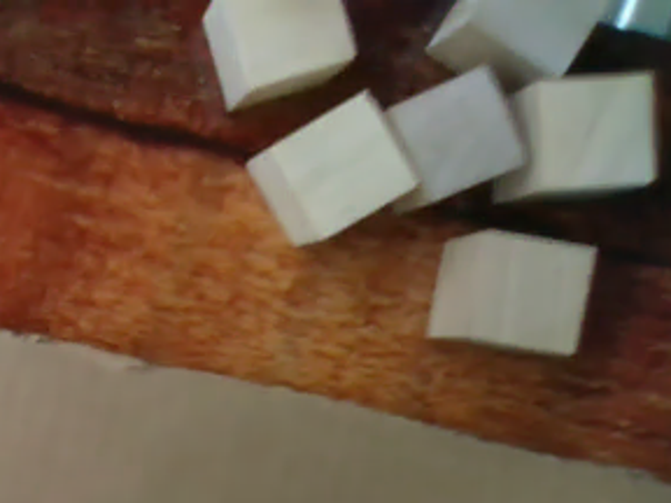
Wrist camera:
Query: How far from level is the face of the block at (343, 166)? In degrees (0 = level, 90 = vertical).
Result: 7 degrees
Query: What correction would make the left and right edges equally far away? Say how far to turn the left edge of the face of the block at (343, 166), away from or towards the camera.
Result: turn it away from the camera by 12 degrees
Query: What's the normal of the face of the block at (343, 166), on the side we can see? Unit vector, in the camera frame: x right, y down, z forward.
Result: x=0.19, y=-0.12, z=-0.97
